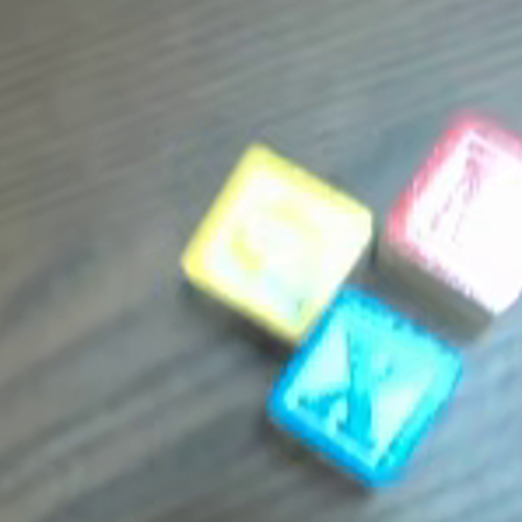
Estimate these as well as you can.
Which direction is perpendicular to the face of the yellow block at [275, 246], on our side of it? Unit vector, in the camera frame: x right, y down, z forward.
x=-0.07, y=-0.20, z=-0.98

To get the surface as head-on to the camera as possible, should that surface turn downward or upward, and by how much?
turn it down by 12 deg

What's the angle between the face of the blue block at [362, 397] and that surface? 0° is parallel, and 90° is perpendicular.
2 deg

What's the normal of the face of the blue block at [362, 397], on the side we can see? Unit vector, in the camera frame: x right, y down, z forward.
x=-0.05, y=-0.18, z=-0.98

